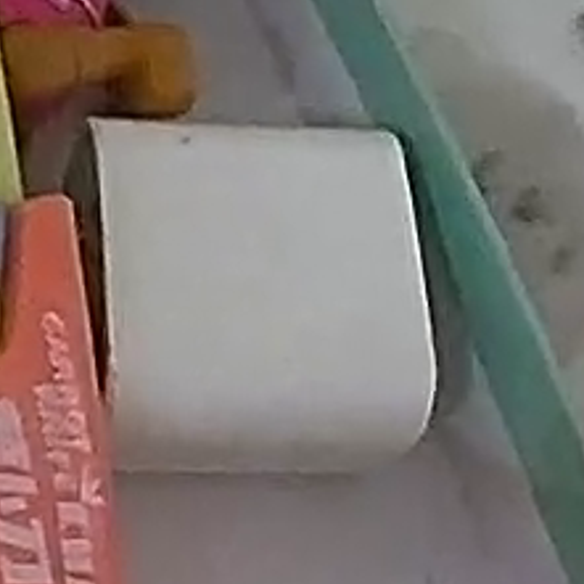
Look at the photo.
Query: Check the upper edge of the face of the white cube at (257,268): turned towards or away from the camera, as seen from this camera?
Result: away
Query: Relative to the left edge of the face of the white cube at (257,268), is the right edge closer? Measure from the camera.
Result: no
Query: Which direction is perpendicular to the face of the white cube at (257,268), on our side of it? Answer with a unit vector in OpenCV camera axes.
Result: x=0.30, y=-0.39, z=-0.87
